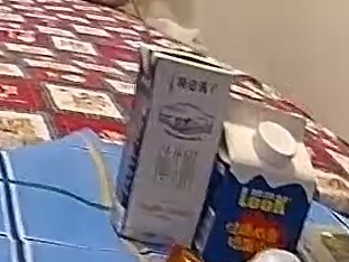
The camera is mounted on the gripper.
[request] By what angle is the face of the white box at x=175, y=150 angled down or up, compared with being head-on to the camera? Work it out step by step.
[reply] Normal (right, down, forward): [0.29, 0.27, -0.92]
Result: 18° down.
